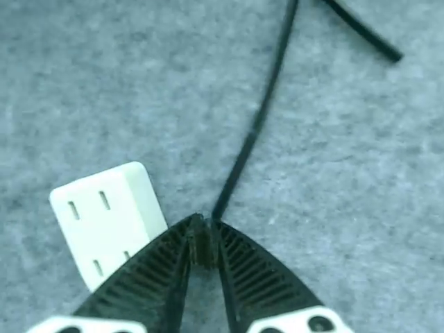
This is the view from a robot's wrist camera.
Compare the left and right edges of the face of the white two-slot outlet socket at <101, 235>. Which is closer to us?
the right edge
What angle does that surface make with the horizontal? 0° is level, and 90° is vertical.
8°
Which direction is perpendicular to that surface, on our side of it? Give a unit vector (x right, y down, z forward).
x=-0.08, y=-0.11, z=-0.99
